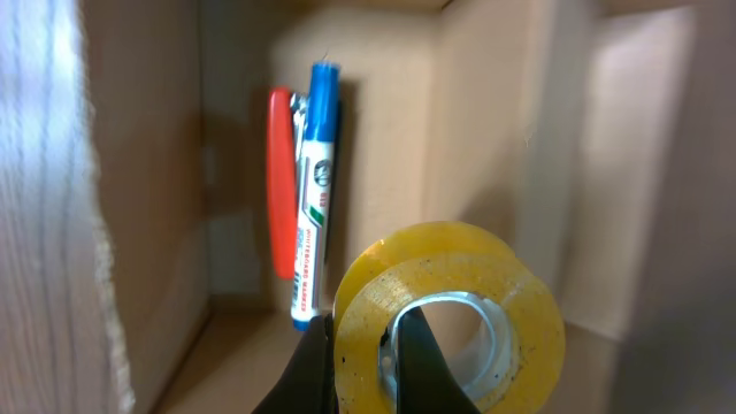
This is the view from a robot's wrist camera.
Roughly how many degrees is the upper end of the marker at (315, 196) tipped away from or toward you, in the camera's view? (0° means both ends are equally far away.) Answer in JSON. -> {"direction": "toward", "degrees": 10}
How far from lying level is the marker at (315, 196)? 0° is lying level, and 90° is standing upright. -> 3 deg
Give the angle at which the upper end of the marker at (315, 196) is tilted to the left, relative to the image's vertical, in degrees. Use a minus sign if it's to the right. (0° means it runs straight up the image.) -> -5
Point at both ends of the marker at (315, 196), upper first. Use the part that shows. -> (326, 61) and (304, 330)
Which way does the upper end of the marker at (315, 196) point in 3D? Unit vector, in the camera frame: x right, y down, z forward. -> x=0.10, y=-0.98, z=-0.16
